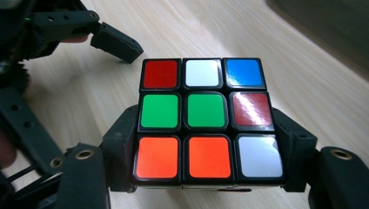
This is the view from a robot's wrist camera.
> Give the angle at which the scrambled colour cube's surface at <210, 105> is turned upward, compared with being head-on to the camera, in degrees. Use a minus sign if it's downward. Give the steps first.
Normal (right, down, forward): (0.00, -0.41, -0.91)
Result: 24
